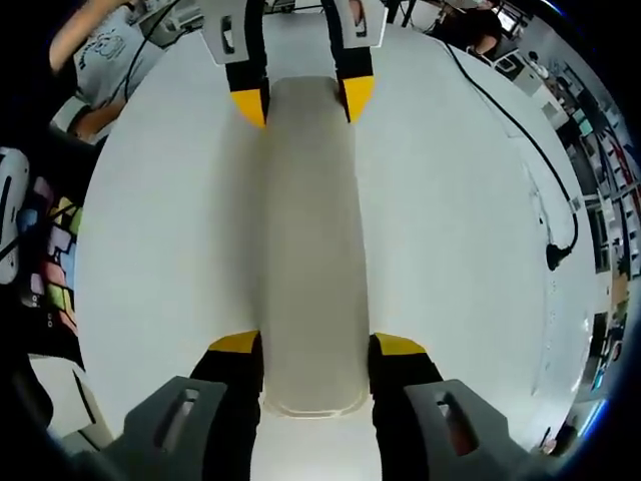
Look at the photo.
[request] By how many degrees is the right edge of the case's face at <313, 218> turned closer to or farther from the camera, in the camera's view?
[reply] 1 degree farther.
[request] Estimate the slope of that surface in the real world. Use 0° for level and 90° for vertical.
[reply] 2 degrees.
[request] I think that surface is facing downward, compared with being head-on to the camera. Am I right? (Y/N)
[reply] N
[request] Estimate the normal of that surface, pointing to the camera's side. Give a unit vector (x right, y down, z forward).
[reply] x=0.05, y=-0.22, z=-0.97
